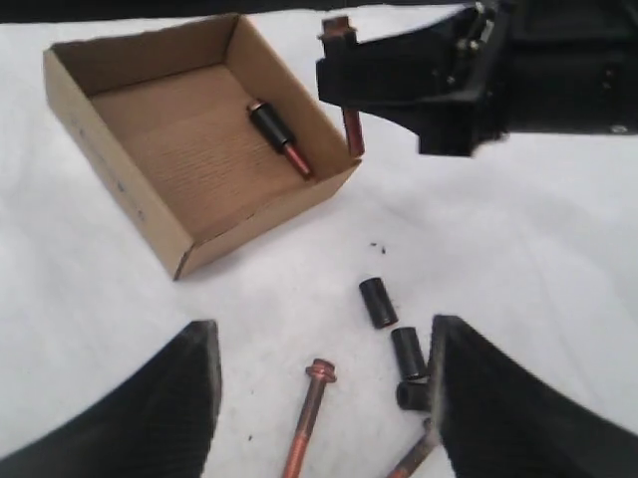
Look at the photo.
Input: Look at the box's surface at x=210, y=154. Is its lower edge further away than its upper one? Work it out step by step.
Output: Normal (right, down, forward): (0.39, -0.45, -0.81)
Result: no
